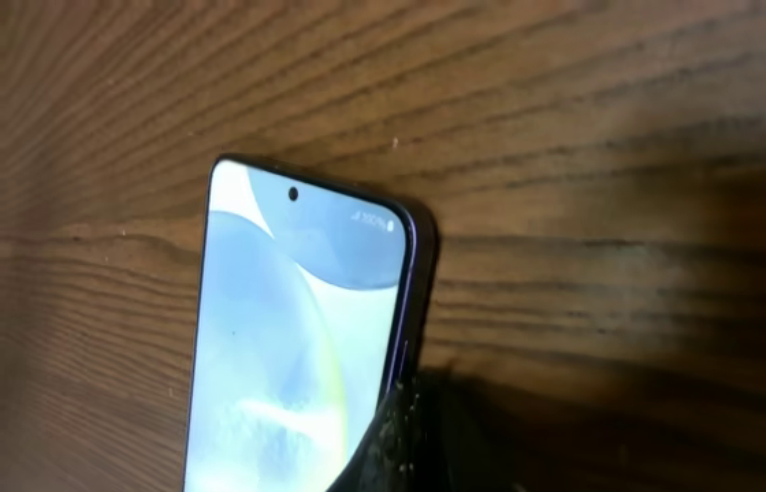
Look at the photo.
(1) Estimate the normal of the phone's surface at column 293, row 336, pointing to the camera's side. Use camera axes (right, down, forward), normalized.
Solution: x=-0.62, y=0.07, z=-0.78
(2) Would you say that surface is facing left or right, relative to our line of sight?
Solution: left
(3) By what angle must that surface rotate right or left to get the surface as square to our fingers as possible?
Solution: turn it 33 degrees right
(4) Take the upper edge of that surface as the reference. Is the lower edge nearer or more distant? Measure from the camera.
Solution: more distant
